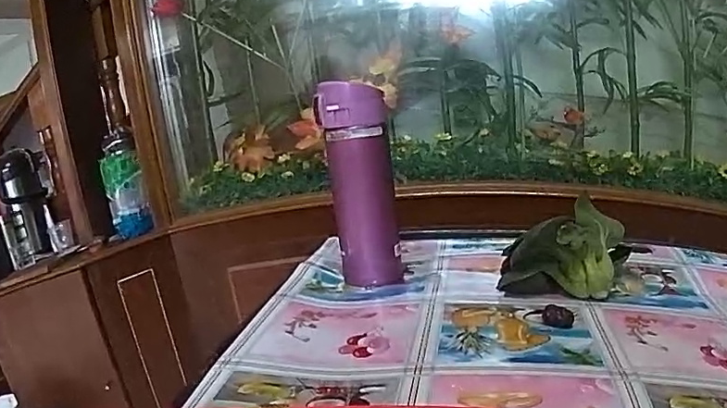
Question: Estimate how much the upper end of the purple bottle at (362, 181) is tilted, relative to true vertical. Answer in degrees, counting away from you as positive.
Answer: -1

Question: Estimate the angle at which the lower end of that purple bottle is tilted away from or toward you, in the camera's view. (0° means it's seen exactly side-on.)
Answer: 7° away from me

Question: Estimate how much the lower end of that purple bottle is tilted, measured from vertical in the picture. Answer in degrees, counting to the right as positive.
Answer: 5

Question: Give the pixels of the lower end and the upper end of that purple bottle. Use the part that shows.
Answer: (372, 287) and (352, 78)

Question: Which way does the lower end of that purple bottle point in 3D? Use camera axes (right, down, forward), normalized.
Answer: x=0.09, y=0.98, z=0.16

